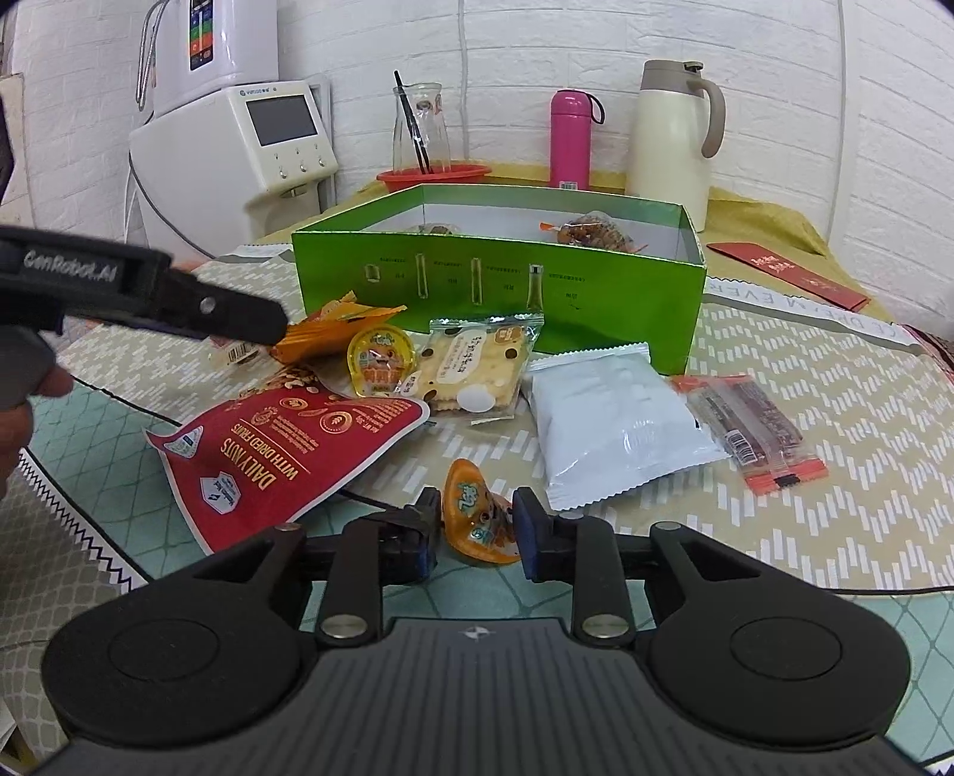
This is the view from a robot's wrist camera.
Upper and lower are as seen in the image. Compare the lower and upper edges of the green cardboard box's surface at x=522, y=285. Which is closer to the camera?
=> the upper edge
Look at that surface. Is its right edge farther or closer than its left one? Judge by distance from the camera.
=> closer
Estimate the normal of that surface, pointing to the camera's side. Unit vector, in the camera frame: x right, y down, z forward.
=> [-0.37, 0.54, -0.75]
